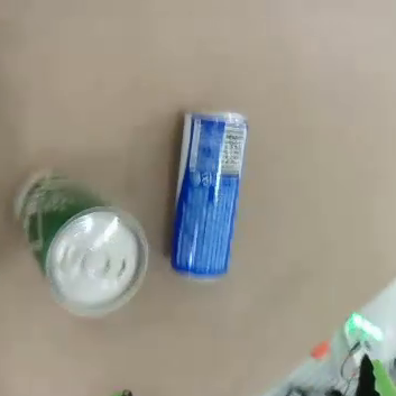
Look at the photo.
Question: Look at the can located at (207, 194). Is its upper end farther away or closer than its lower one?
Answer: Closer

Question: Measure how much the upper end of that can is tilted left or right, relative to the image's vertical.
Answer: Right by 6 degrees

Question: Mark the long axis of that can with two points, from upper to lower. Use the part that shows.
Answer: (217, 110) and (199, 278)

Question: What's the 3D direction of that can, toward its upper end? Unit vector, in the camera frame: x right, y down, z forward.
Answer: (0.10, -0.98, -0.19)

